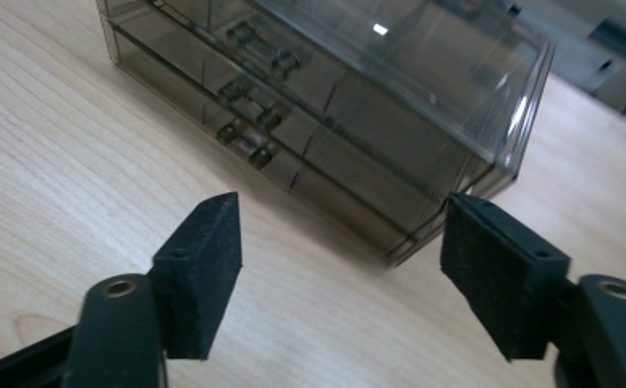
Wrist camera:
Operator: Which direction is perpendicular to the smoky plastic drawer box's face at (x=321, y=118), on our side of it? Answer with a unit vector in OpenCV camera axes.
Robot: x=-0.52, y=0.62, z=-0.59
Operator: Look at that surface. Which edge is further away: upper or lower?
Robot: Lower
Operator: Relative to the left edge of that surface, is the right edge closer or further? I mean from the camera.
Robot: Closer
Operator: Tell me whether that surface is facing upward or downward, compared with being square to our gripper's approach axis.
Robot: Down
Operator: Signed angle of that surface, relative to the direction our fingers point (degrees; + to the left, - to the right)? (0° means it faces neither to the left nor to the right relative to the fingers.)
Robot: 35
